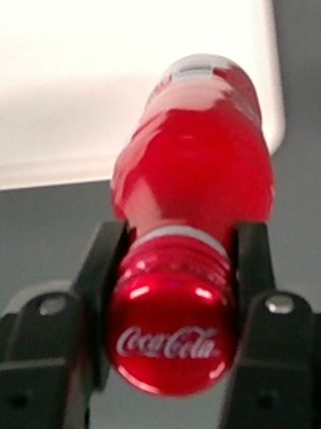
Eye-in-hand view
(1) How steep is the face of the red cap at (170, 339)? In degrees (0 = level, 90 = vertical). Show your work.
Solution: Normal (right, down, forward): x=-0.08, y=0.42, z=-0.90
Up: x=-0.09, y=0.46, z=-0.88
Result: 2 deg
